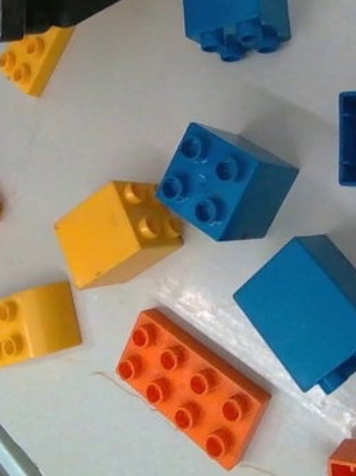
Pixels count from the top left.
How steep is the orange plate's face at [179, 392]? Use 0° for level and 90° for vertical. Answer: 2°
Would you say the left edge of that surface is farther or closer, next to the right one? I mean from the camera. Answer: Farther
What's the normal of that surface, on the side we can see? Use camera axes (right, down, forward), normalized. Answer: [-0.53, 0.01, -0.85]
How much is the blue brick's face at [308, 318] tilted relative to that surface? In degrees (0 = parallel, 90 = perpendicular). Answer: 2°
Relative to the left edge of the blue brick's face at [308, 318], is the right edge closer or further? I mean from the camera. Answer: Closer
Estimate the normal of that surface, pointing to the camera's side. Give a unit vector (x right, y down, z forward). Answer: [-0.54, 0.03, -0.84]
